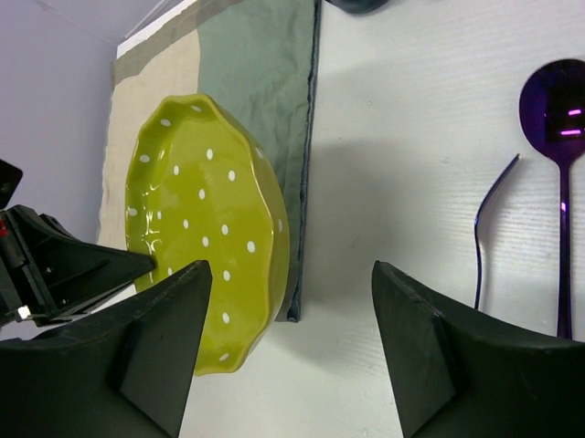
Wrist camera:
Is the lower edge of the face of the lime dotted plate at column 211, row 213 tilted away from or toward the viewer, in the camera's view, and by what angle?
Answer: Away by 6°.
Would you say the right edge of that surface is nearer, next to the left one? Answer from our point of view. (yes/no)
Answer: Yes.
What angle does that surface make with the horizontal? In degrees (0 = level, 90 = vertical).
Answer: 8°.
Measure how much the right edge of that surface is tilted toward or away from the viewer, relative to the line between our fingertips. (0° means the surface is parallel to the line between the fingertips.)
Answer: Toward by 44°.
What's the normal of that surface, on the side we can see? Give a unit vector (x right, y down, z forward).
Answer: [-0.70, 0.07, -0.71]
